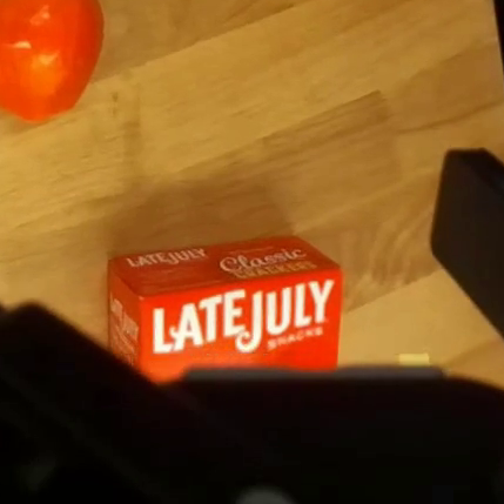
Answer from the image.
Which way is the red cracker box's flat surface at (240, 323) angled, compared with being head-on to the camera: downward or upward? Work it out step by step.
Normal (right, down, forward): [0.46, 0.39, -0.80]
Result: downward

